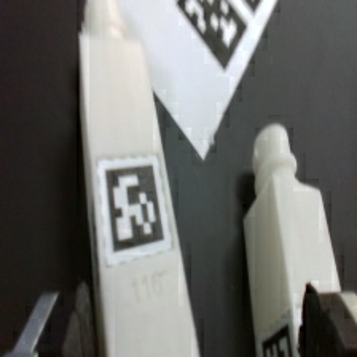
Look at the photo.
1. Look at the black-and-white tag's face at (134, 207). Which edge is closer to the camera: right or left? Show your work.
Normal (right, down, forward): (0.28, -0.54, -0.79)
Result: the left edge
